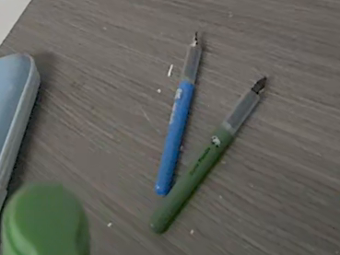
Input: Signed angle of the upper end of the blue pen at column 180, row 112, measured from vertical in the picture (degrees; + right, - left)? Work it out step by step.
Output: Ends: upper column 199, row 32; lower column 160, row 196
Result: 13
